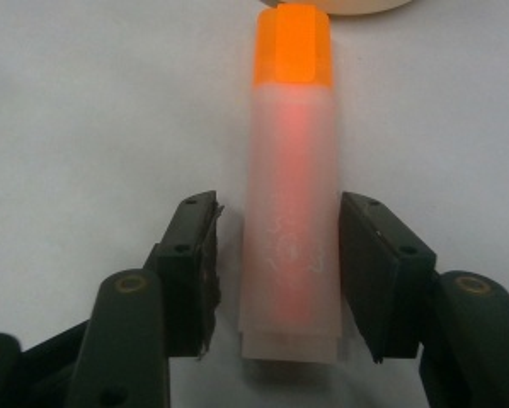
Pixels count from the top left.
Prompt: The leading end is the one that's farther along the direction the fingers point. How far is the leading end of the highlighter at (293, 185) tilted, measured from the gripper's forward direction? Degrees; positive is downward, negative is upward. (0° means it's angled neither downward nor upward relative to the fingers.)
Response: -52

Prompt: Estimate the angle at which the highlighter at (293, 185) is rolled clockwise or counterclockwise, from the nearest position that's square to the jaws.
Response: 4° clockwise

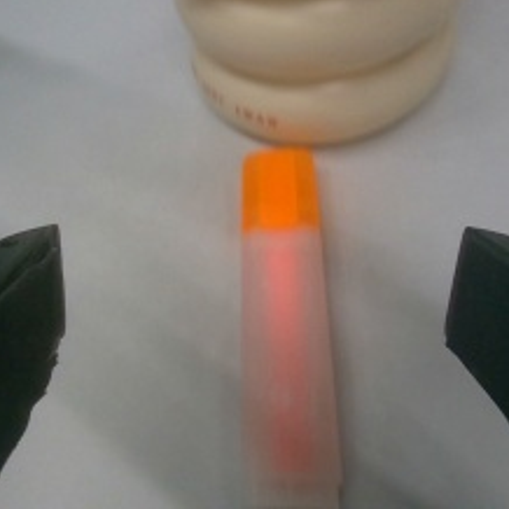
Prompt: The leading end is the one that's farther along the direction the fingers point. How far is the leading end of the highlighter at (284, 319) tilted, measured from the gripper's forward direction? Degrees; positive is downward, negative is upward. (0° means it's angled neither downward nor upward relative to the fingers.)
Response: -41

